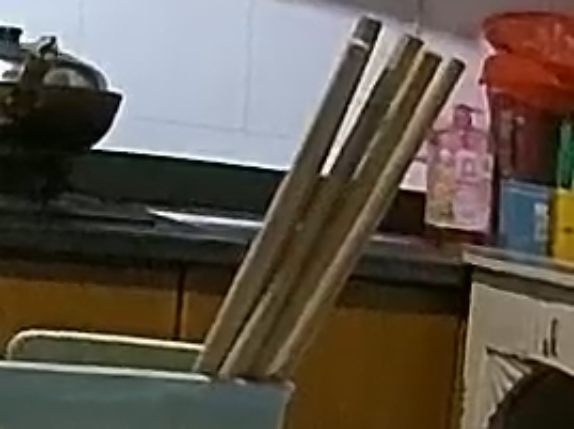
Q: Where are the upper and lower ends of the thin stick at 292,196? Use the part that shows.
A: 375,19 and 204,373
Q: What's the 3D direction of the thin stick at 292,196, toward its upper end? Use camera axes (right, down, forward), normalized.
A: [0.44, -0.86, -0.26]
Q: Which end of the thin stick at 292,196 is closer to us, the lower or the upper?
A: the upper end
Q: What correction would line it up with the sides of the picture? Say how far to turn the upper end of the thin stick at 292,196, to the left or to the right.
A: turn it to the left by 26 degrees
